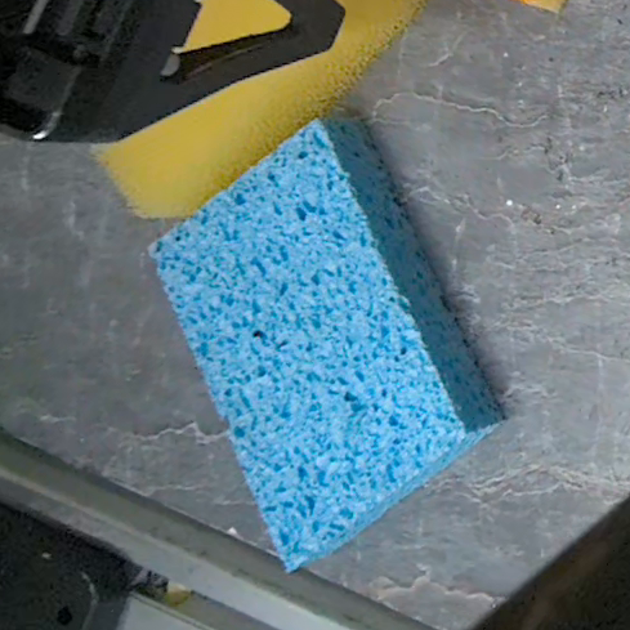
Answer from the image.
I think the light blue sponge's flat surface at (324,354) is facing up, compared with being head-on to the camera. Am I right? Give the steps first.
Normal (right, down, forward): x=-0.74, y=0.09, z=-0.66
Result: No.

